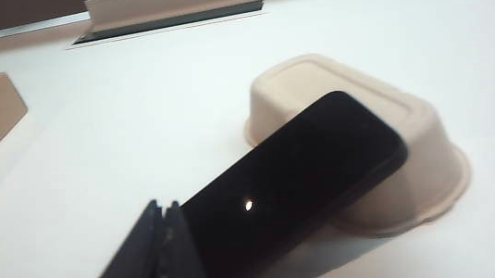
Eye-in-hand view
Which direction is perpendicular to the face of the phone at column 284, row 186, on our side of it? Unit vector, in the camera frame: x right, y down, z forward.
[-0.50, -0.59, -0.63]
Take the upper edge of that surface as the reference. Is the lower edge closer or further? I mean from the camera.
Closer.
